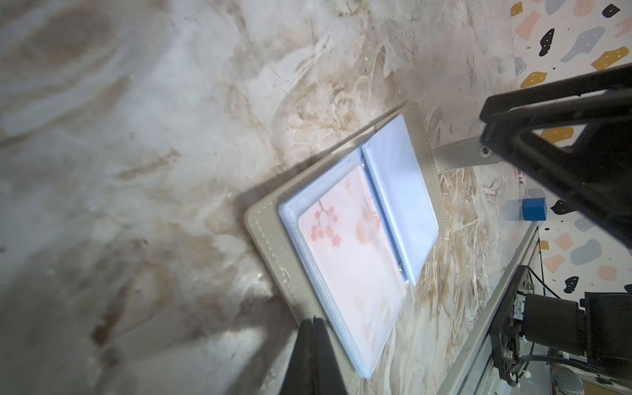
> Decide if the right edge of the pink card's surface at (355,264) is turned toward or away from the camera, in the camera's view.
Away.
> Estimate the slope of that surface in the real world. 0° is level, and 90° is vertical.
4 degrees.
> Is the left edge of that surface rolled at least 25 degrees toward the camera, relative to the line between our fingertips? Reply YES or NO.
YES
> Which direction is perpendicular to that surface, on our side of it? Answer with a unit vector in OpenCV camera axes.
(0.67, -0.11, -0.73)
